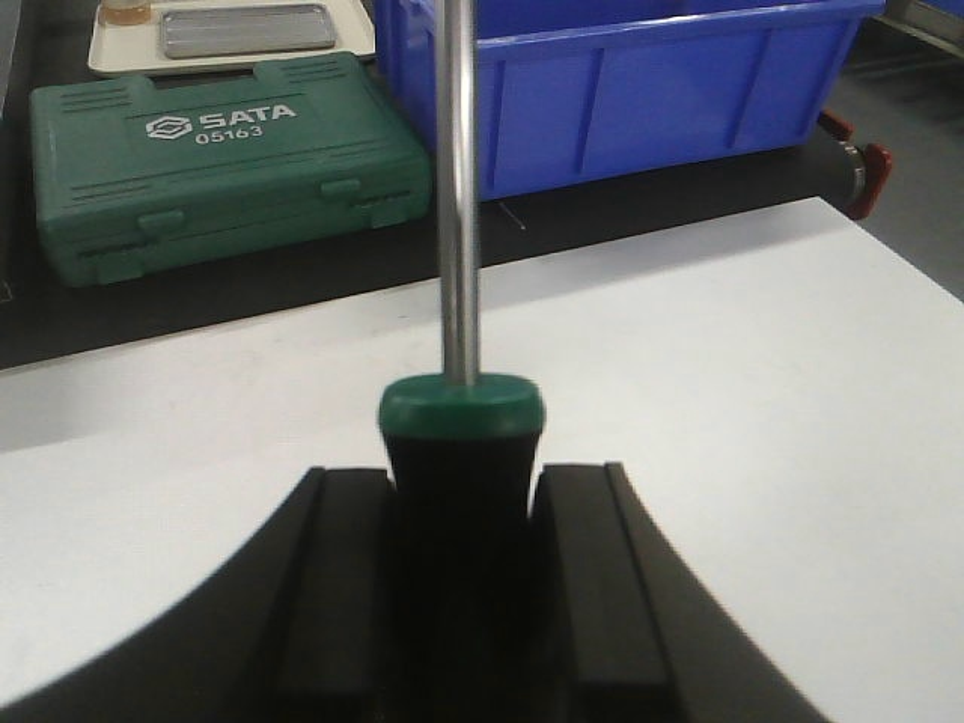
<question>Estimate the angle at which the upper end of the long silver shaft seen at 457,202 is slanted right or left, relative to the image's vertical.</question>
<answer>Left by 1°</answer>
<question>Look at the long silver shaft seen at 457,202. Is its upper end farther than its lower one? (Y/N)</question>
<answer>Y</answer>
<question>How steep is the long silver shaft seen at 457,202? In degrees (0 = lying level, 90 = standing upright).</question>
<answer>39°</answer>
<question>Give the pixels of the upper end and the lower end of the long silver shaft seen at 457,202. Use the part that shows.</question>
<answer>452,0 and 462,385</answer>
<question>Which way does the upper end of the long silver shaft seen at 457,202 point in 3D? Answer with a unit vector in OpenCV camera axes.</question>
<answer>x=-0.03, y=-0.99, z=0.11</answer>
